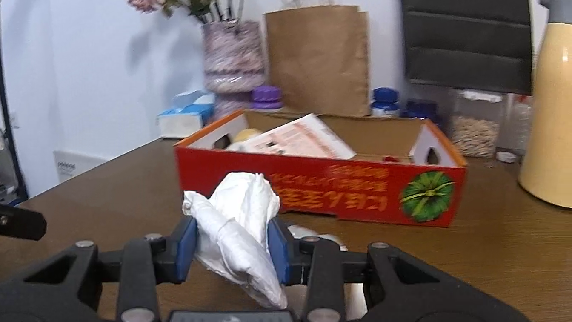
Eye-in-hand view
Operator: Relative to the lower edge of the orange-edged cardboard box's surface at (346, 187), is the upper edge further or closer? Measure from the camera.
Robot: closer
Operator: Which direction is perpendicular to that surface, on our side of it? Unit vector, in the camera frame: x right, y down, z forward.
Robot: [-0.22, 0.37, -0.90]
